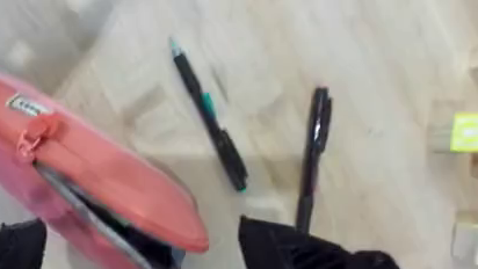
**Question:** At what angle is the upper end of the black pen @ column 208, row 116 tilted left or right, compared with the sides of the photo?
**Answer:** 27° left

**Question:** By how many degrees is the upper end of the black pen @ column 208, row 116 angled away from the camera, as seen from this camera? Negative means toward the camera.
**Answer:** -1

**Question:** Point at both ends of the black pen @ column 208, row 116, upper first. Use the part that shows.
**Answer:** column 170, row 40 and column 245, row 189

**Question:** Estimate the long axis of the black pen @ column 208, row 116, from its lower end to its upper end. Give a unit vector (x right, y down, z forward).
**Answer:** (-0.45, -0.89, -0.09)

